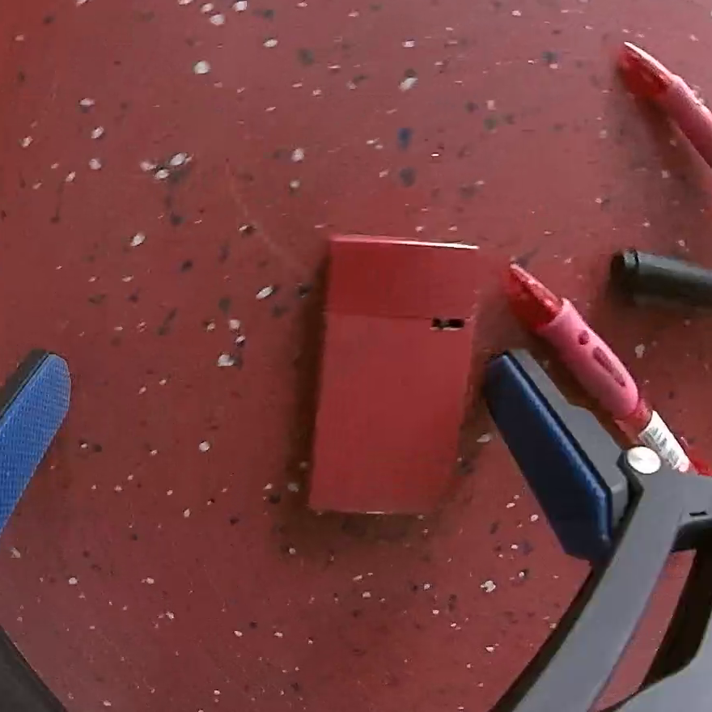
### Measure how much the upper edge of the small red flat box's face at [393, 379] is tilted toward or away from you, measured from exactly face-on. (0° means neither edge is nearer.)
18° toward me

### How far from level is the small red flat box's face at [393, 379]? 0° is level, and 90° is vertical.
5°

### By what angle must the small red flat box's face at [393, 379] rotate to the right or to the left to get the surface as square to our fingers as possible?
turn it 9° to the right

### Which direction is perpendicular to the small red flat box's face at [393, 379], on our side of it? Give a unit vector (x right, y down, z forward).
[0.02, 0.26, -0.97]

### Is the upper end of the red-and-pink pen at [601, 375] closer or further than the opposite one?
closer

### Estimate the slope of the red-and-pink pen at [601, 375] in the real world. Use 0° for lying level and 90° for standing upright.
2°

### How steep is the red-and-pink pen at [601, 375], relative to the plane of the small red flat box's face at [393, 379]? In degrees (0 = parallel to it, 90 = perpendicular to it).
3°

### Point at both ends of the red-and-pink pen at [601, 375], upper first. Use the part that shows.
[505, 272] and [689, 479]

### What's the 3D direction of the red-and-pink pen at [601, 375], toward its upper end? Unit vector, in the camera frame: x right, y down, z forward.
[-0.72, -0.64, -0.24]

